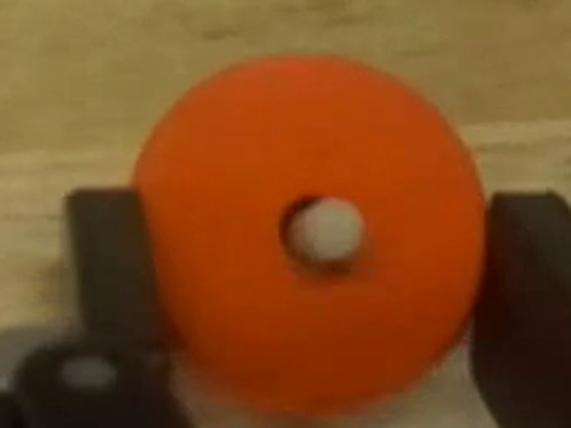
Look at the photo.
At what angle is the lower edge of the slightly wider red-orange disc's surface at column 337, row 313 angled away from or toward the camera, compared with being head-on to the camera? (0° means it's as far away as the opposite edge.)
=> Toward by 5°.
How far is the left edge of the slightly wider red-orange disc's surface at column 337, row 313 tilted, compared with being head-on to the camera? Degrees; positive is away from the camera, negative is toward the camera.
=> -8
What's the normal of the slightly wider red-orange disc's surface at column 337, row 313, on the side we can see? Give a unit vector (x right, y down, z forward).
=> (0.10, -0.15, -0.98)
